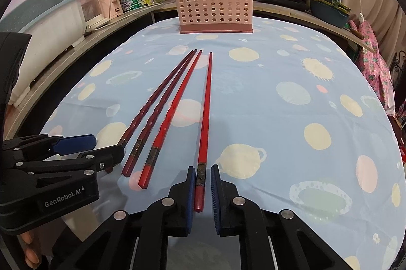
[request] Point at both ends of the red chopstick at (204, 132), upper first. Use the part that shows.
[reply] (211, 52) and (198, 212)
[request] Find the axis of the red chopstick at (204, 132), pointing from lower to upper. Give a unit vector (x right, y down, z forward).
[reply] x=0.07, y=-0.80, z=0.59
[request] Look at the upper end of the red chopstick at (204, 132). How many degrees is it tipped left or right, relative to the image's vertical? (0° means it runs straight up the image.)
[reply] Right by 5 degrees.
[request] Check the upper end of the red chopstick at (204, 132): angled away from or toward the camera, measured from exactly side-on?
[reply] Away from the camera.
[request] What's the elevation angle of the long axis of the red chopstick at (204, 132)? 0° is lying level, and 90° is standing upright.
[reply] 2 degrees.
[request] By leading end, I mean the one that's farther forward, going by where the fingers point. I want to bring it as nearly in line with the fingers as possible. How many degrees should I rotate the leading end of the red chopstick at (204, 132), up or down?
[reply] Turn it down by 38 degrees.
